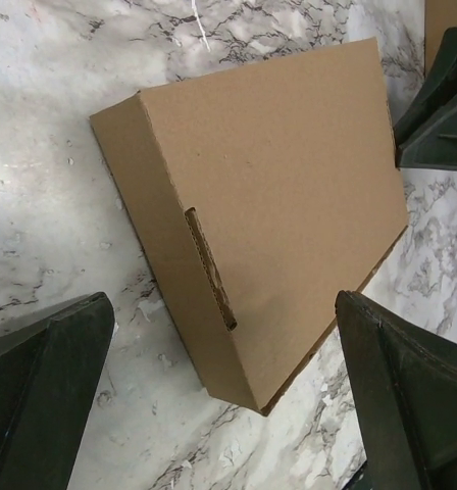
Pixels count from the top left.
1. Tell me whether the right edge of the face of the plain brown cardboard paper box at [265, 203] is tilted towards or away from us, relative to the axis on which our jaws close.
Away from us.
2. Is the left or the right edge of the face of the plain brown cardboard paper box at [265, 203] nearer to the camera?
The left edge.
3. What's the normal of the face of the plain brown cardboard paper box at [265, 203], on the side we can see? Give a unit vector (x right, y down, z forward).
x=0.71, y=-0.02, z=-0.70
